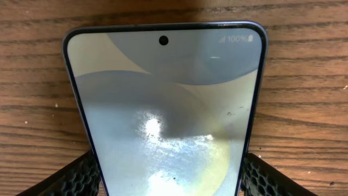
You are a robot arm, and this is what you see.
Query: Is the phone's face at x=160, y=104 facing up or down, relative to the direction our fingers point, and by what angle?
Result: Up by 1°
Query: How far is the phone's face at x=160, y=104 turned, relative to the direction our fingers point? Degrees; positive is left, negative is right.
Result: 0
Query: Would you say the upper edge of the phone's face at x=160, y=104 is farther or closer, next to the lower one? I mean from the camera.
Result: Closer
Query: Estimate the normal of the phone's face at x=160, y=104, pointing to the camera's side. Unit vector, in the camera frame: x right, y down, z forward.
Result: [-0.01, 0.42, -0.91]
